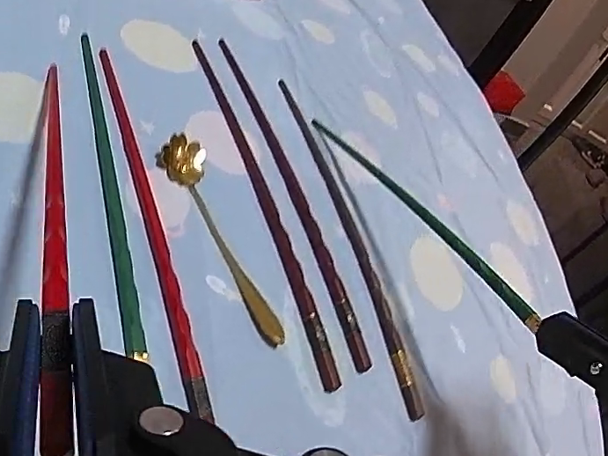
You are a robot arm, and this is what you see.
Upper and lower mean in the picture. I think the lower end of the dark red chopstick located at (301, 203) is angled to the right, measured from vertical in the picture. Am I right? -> yep
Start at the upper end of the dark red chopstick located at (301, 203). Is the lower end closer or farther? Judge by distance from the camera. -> closer
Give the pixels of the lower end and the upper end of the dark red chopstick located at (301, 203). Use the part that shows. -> (366, 371) and (220, 40)
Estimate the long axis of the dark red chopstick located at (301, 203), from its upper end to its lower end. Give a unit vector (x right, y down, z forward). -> [0.38, 0.85, -0.37]
